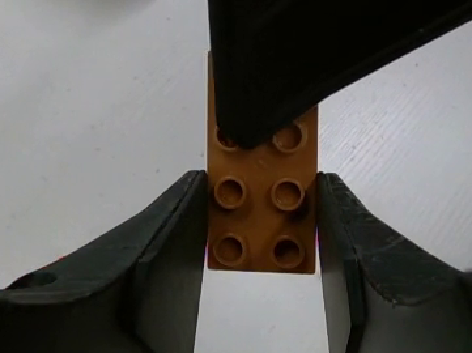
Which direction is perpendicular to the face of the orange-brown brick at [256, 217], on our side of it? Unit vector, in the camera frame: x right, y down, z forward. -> x=-0.13, y=0.19, z=-0.97
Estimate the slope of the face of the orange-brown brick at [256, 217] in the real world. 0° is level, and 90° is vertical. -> 31°.
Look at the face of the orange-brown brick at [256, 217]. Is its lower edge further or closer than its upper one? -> Further.
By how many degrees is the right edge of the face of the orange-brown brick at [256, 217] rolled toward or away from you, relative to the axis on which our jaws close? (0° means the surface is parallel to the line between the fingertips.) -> Toward by 2°.
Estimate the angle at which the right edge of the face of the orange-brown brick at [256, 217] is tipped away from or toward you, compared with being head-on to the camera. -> Toward by 5°.
